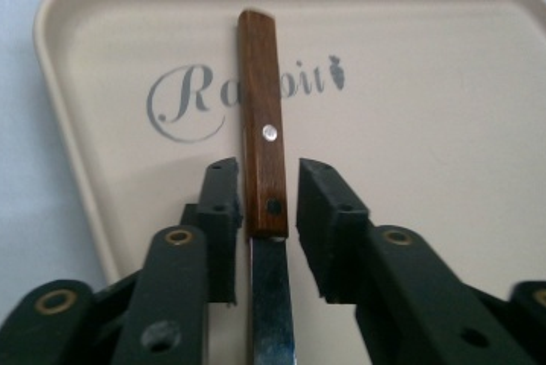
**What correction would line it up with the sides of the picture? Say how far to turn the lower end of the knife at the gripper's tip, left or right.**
Turn it left by 4 deg

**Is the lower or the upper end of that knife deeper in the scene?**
Upper

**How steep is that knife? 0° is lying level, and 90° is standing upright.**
3 deg

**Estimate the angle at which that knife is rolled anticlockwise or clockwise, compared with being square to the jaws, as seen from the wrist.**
Anticlockwise by 3 deg

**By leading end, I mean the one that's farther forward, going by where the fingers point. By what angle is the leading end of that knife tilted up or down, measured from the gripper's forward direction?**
Up by 54 deg

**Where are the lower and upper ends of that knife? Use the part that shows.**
(274, 364) and (252, 9)

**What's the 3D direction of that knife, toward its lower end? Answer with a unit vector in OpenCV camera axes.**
x=0.07, y=0.95, z=-0.30

